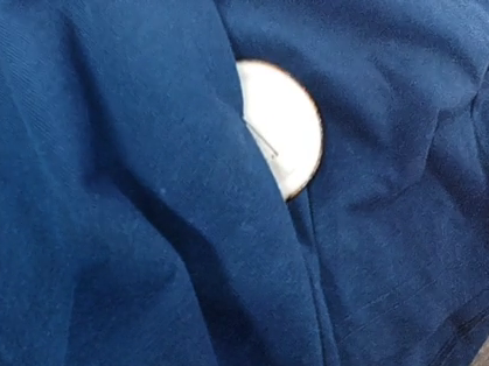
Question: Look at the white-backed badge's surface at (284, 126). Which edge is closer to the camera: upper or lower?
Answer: the lower edge

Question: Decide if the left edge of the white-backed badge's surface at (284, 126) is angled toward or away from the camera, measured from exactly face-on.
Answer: toward the camera

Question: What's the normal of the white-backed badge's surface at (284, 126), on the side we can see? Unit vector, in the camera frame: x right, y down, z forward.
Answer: (0.43, -0.08, -0.90)

